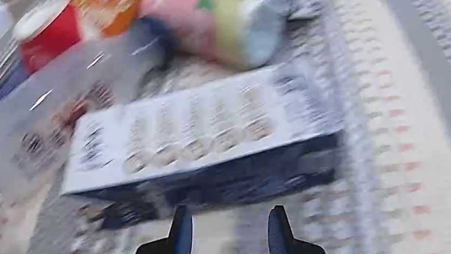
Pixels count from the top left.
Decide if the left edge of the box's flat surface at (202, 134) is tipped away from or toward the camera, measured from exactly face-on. Away.
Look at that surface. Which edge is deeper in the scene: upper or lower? Upper.
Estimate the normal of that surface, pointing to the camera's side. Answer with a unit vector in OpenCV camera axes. [-0.18, -0.66, -0.73]
